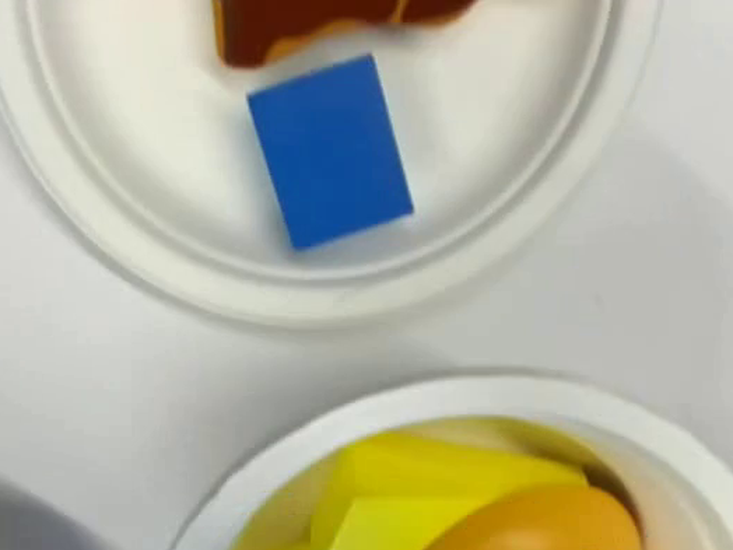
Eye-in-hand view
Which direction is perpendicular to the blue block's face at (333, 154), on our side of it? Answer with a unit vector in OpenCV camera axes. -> (0.08, 0.24, -0.97)
